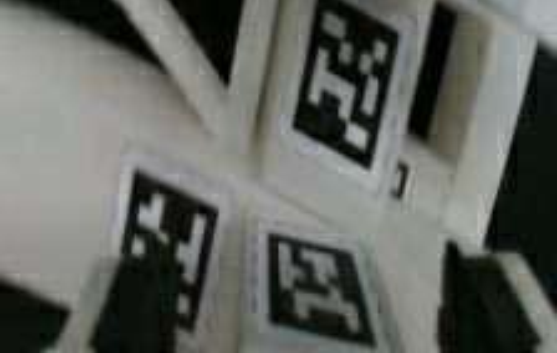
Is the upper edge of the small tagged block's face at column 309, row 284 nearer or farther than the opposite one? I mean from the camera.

Farther.

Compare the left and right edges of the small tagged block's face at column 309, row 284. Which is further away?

The right edge.

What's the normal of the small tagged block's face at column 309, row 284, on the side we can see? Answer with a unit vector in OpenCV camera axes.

[0.16, -0.92, -0.37]

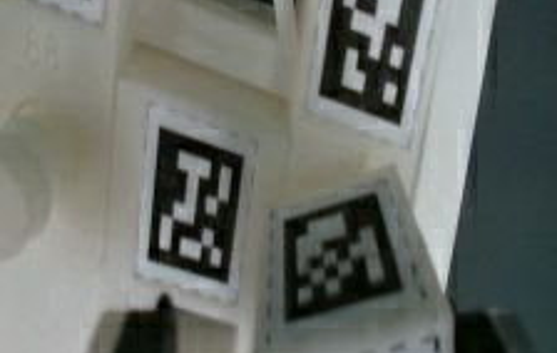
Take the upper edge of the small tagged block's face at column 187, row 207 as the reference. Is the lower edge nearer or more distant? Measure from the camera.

More distant.

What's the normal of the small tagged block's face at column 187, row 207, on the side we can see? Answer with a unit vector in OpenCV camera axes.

[0.02, 0.35, -0.93]

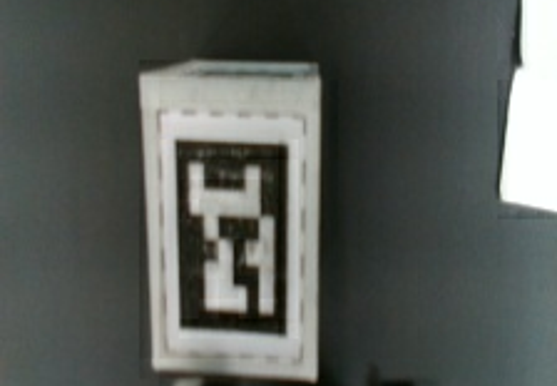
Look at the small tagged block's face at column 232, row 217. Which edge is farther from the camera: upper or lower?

The lower edge.

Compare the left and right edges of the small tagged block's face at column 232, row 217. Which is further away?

The left edge.

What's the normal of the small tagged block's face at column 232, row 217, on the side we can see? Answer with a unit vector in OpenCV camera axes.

[-0.08, 0.24, -0.97]

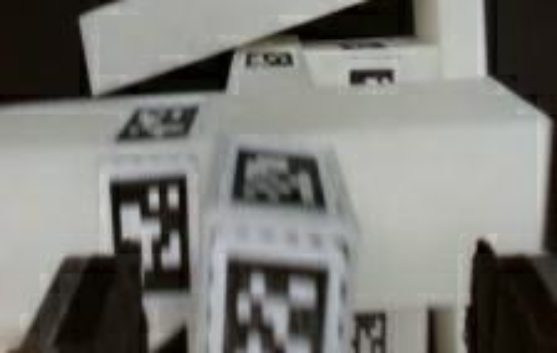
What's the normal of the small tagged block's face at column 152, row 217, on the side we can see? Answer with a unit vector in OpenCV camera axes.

[0.01, 0.32, -0.95]

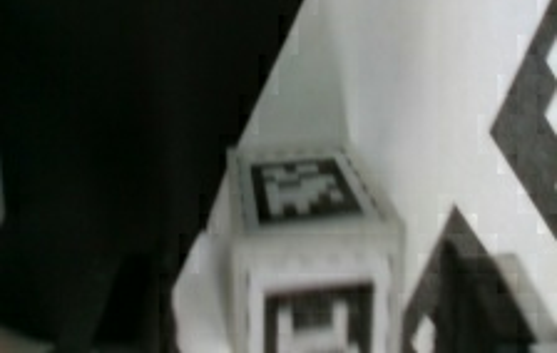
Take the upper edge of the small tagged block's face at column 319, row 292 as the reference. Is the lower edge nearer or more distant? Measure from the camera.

More distant.

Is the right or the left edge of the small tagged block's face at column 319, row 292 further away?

The right edge.

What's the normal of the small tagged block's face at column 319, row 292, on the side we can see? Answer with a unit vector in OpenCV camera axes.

[0.14, 0.39, -0.91]

